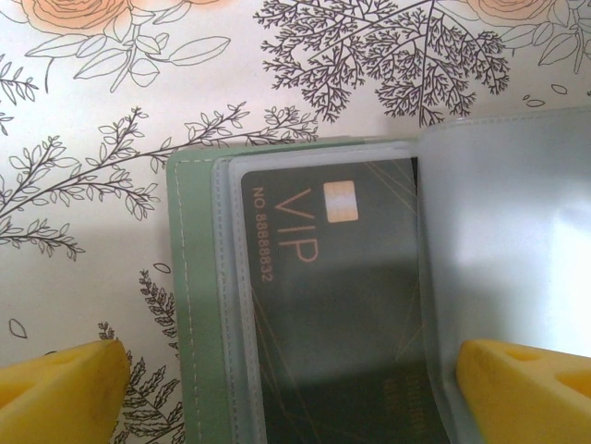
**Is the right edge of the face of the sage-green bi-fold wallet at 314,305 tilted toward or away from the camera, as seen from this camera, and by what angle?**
away from the camera by 3°

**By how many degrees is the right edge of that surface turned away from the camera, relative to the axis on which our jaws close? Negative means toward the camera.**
1

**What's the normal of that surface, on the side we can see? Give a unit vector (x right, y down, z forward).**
[0.00, -0.11, -0.99]

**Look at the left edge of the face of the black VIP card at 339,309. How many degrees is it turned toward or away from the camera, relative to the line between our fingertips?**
toward the camera by 2°

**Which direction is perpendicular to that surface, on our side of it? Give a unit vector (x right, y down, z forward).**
[0.02, -0.12, -0.99]

